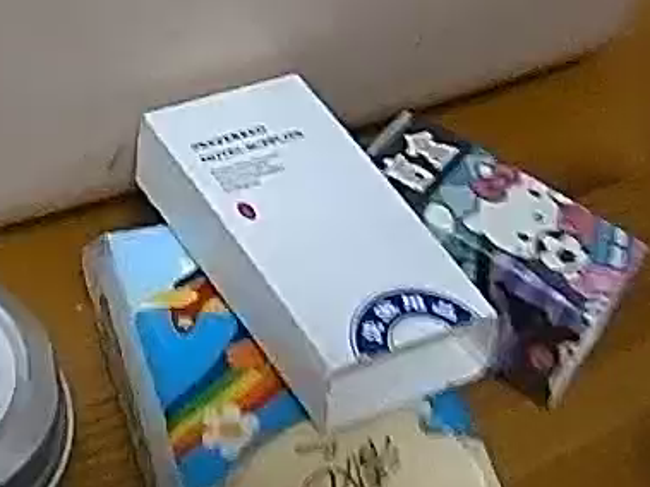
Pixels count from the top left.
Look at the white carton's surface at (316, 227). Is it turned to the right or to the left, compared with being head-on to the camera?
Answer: Right
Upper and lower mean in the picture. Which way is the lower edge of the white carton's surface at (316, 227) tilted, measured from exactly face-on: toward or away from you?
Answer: Toward
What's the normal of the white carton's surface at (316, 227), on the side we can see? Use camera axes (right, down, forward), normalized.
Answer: x=0.20, y=-0.70, z=-0.68
